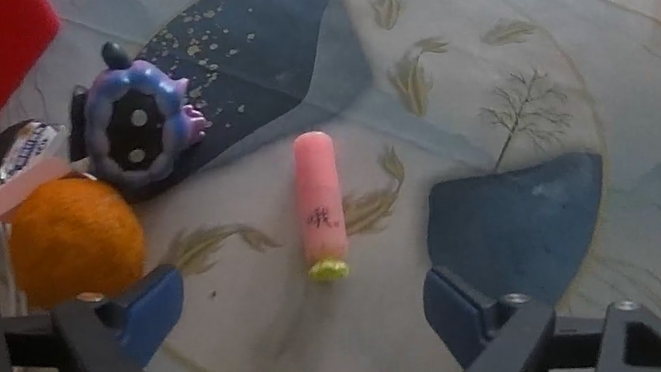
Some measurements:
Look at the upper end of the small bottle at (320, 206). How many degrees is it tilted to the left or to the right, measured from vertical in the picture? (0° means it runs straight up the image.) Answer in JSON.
{"direction": "left", "degrees": 8}
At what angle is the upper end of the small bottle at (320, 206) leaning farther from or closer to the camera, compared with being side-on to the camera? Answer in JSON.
{"direction": "farther", "degrees": 25}
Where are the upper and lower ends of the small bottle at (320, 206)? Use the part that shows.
(310, 131) and (331, 280)
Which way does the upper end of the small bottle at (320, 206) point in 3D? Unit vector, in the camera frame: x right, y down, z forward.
[-0.14, -0.88, 0.45]
